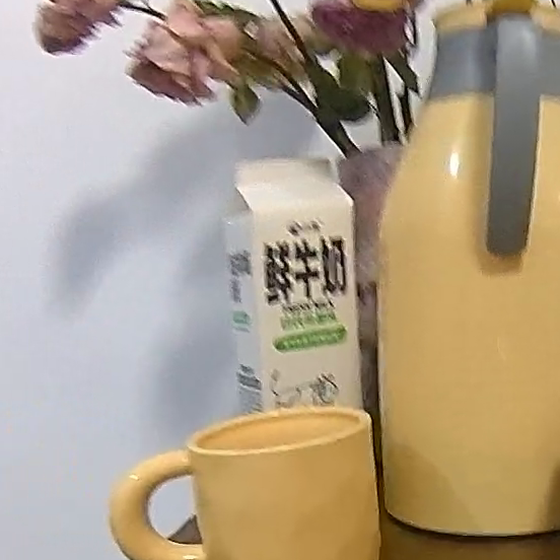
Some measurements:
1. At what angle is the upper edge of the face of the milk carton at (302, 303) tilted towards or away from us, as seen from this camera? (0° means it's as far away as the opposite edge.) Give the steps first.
Normal (right, down, forward): (0.25, -0.04, -0.97)
Result: 0°.
